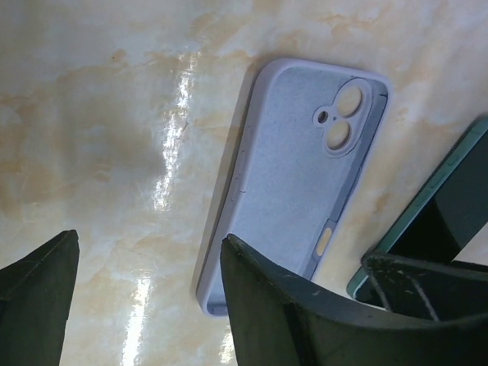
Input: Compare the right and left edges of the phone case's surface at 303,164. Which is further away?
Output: the right edge
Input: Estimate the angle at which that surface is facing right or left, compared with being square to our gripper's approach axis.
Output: 20 degrees right
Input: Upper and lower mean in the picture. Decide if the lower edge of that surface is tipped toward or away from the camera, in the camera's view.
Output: away from the camera
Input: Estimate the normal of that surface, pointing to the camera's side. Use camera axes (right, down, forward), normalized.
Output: (0.53, 0.40, -0.75)
